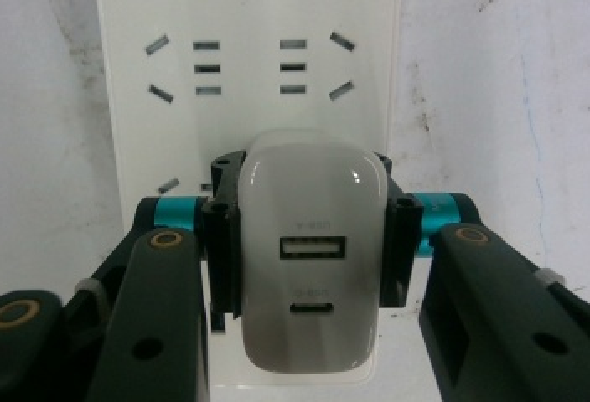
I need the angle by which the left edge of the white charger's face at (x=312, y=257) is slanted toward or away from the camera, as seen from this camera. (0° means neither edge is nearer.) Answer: 6° toward
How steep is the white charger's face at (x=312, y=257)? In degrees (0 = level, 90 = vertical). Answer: 1°
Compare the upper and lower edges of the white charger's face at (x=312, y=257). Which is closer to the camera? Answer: upper
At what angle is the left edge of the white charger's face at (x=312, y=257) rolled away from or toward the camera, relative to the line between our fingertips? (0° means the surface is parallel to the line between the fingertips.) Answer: 1° away
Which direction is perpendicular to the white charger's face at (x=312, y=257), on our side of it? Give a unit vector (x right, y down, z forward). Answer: (0.06, 0.24, -0.97)
